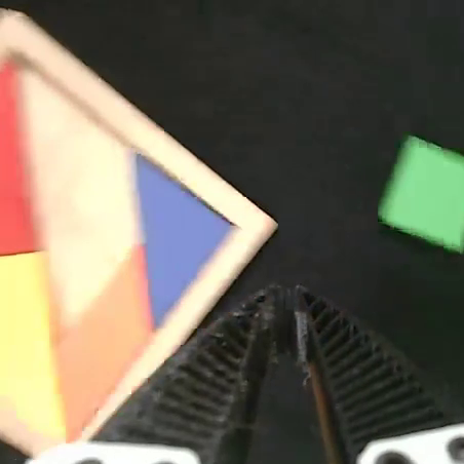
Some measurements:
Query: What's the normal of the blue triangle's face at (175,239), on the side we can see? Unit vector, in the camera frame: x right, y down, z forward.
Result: [-0.05, -0.04, -1.00]
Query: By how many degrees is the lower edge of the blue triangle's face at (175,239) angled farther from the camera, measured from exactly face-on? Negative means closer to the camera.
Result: -2
